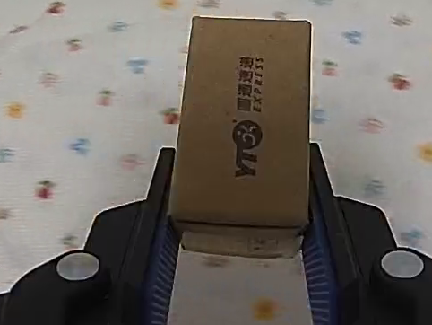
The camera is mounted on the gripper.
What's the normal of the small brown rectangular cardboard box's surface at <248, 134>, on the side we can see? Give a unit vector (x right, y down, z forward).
x=-0.02, y=-0.34, z=-0.94
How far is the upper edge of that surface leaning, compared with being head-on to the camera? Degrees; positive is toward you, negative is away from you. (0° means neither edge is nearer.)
-23
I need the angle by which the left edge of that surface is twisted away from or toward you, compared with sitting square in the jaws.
0 deg
